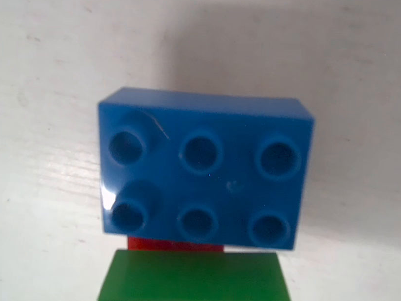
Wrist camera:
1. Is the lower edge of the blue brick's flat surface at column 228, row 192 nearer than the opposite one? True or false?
false
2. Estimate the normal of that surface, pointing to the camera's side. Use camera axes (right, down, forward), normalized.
[-0.02, 0.29, -0.96]
